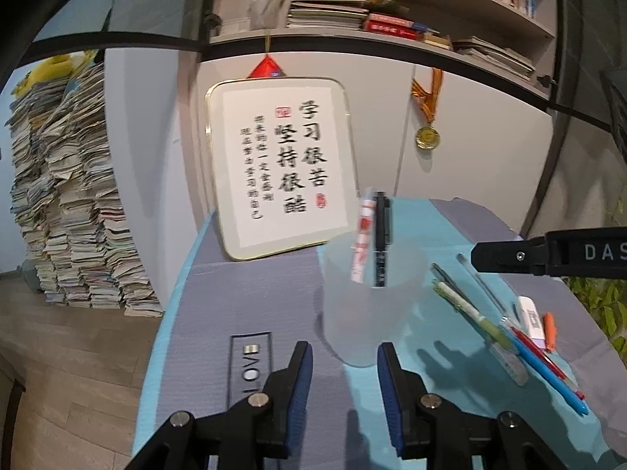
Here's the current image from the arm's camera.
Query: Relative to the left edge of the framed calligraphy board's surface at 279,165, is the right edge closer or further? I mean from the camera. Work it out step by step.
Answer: Normal (right, down, forward): (0.33, 0.07, -0.94)
Result: Further.
